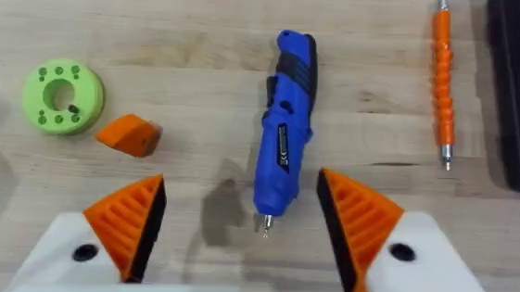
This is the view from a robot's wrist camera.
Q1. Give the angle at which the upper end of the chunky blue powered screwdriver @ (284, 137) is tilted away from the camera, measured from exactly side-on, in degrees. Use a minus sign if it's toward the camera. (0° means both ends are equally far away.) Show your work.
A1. Ends: upper (303, 32); lower (266, 236)
Axis, lower to upper (right, down, forward): x=0.18, y=-0.96, z=0.20
Result: 15

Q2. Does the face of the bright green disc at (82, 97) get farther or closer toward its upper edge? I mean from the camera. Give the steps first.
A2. Normal (right, down, forward): x=0.05, y=-0.15, z=-0.99
Result: farther

